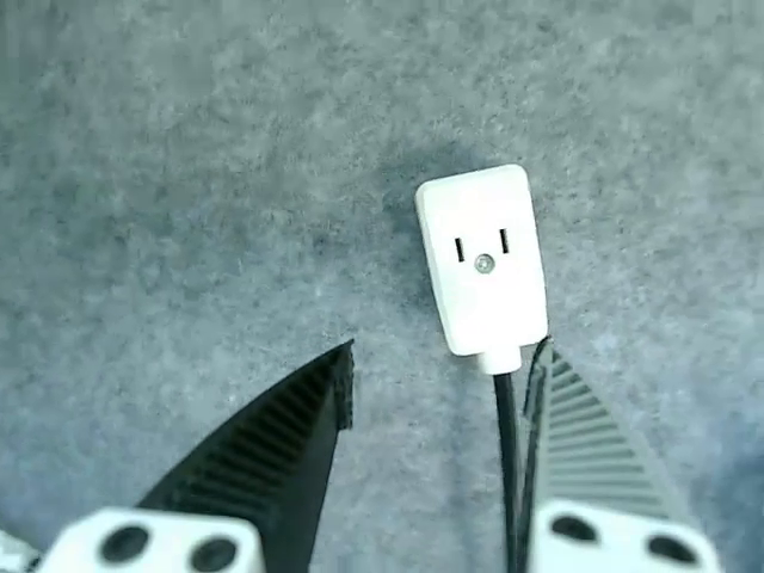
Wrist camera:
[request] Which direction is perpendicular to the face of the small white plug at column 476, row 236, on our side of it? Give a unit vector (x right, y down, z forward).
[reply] x=-0.07, y=0.17, z=-0.98
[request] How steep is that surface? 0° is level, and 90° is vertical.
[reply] 1 degree
